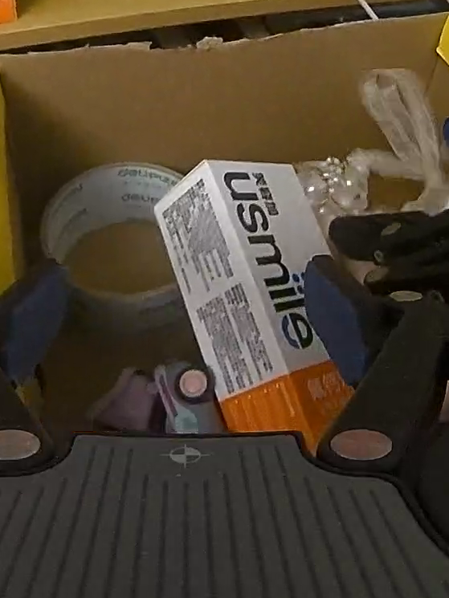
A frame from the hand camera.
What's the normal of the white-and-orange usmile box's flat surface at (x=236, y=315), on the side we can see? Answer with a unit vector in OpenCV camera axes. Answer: (-0.70, 0.08, -0.71)
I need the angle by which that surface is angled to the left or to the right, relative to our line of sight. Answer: to the left by 44°
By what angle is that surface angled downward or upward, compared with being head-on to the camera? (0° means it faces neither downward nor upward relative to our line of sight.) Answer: downward by 8°
